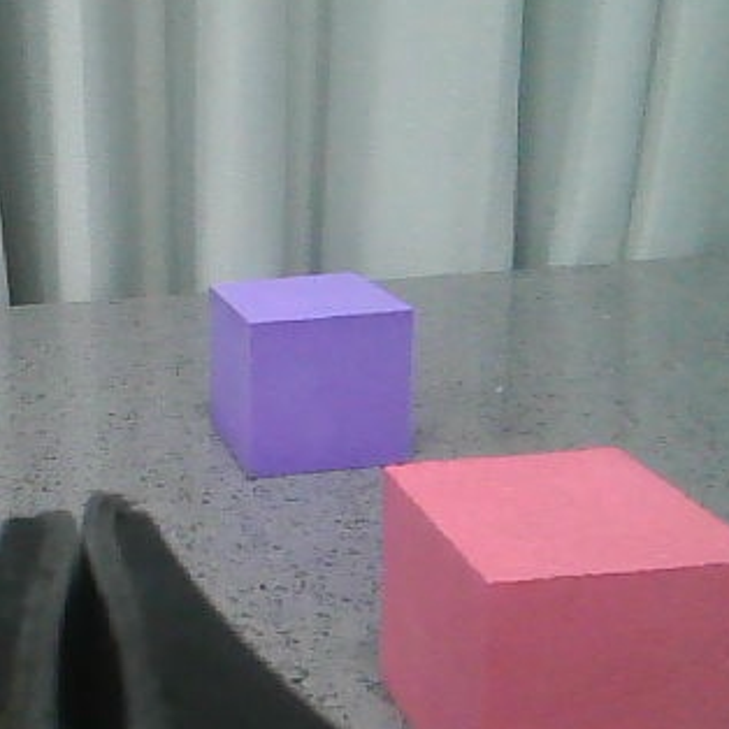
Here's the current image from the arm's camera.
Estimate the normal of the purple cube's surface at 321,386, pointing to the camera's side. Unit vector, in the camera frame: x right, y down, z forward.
x=0.36, y=0.32, z=-0.88
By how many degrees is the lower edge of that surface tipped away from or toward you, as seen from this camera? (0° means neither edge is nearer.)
21 degrees away
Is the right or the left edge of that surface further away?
right
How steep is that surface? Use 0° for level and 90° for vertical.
89 degrees
